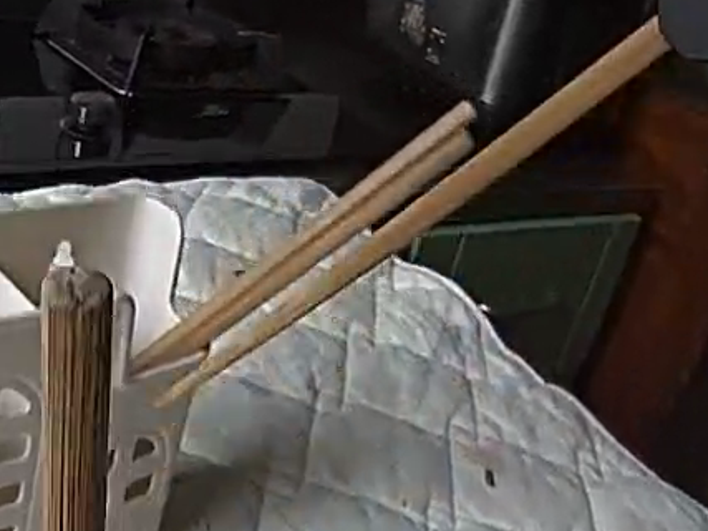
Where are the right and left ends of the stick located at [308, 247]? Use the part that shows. [480, 117] and [134, 376]
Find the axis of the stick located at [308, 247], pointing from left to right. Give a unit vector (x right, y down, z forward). [0.80, -0.59, -0.10]
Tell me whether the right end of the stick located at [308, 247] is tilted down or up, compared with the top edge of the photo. Up
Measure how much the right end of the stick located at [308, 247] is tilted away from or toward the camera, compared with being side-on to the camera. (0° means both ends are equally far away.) 8 degrees toward the camera
